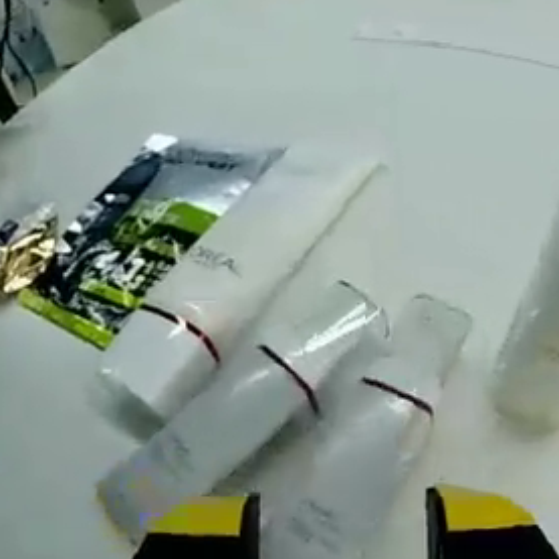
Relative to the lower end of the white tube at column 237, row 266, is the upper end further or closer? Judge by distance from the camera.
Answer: Further.
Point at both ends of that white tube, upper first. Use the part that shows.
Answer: column 355, row 141 and column 128, row 398
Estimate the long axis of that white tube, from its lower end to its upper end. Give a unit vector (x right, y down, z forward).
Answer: (0.50, -0.64, 0.59)
